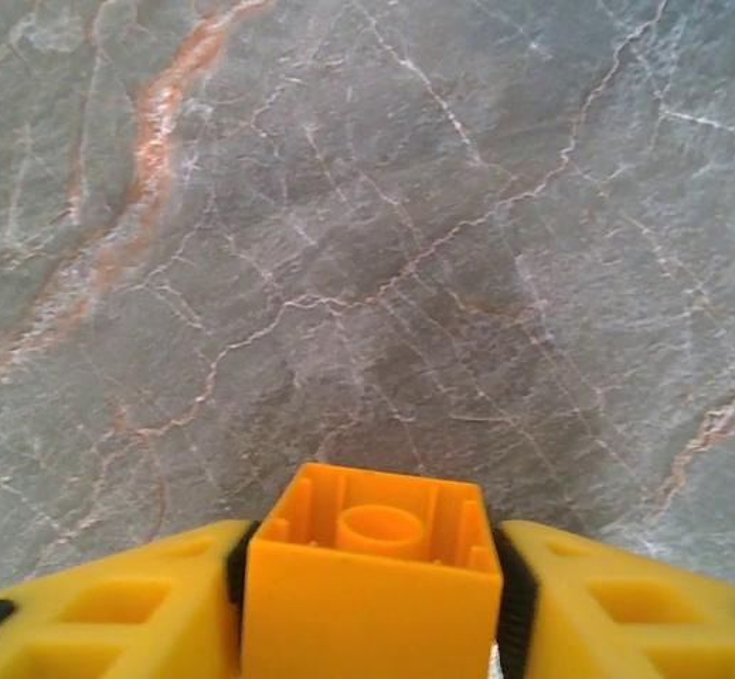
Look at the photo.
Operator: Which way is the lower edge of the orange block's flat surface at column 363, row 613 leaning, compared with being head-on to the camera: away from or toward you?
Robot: Away
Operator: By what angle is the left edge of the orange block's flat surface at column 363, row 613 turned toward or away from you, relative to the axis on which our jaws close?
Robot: 6° away
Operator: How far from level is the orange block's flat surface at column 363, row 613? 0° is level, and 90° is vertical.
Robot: 1°
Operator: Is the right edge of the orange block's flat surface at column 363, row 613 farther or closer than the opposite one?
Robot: Closer
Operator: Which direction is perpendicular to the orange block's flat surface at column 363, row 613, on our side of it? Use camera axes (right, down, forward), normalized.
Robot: [-0.13, 0.11, -0.99]
